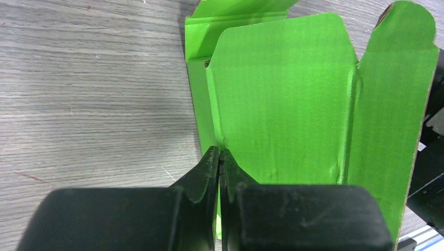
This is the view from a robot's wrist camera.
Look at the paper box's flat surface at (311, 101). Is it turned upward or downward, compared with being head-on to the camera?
Downward.
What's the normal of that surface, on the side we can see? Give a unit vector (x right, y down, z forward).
(-0.46, 0.28, -0.84)
